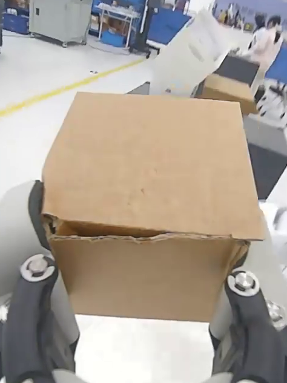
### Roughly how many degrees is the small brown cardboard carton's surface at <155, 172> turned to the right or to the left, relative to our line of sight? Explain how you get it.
Normal (right, down, forward): [0.05, -0.63, -0.78]
Result: 6° to the right

